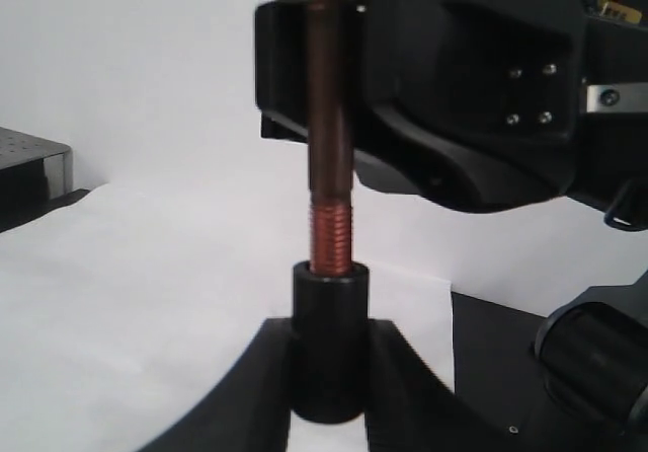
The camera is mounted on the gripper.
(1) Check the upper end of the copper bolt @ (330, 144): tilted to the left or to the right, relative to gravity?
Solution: left
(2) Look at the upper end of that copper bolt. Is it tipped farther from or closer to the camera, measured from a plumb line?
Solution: farther
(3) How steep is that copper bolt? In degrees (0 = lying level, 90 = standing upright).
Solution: 68 degrees
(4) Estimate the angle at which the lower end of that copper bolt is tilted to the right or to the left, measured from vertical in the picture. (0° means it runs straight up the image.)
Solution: 2 degrees right
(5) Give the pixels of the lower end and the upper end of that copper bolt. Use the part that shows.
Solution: (334, 276) and (325, 0)
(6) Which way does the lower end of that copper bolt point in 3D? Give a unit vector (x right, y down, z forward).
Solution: [0.03, 0.98, 0.18]
